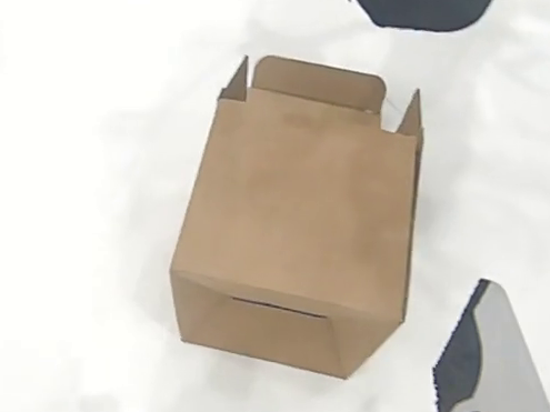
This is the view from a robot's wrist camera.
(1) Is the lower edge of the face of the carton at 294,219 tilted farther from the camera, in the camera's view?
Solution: No
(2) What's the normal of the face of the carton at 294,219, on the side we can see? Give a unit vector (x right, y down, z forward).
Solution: x=0.11, y=-0.52, z=-0.85
